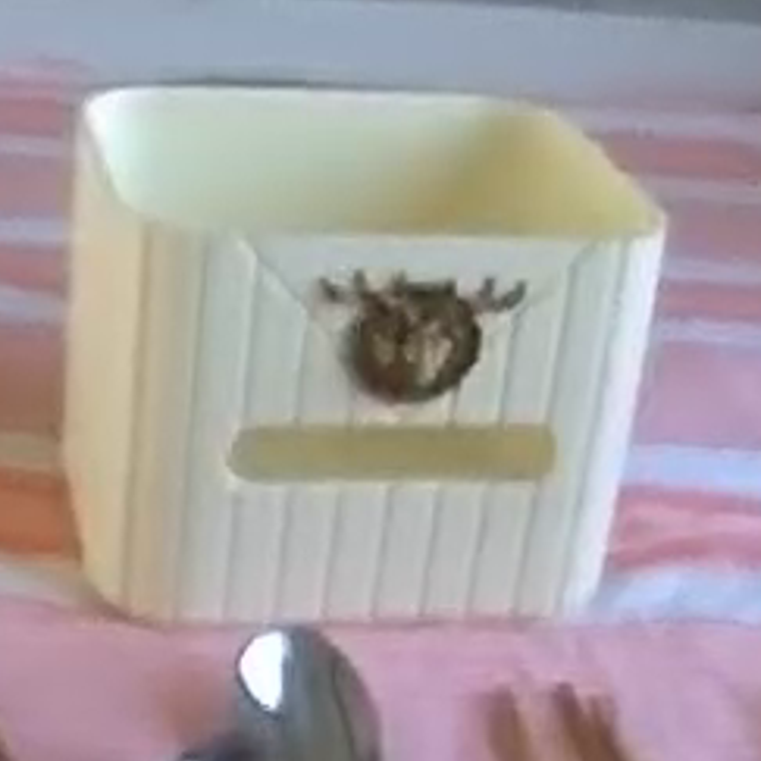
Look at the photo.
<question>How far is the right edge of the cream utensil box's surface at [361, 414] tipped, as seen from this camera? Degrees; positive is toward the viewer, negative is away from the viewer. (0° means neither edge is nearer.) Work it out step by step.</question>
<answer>Normal (right, down, forward): (0.23, 0.45, -0.86)
Result: -15</answer>
